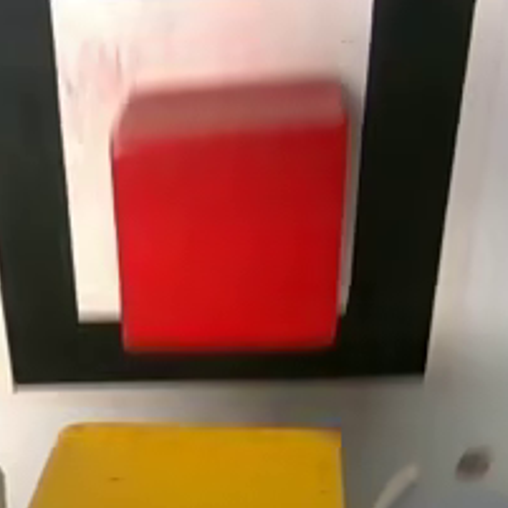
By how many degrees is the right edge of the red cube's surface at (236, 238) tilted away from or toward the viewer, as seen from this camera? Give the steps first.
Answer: Normal (right, down, forward): (0.01, 0.35, -0.94)
Result: 0 degrees
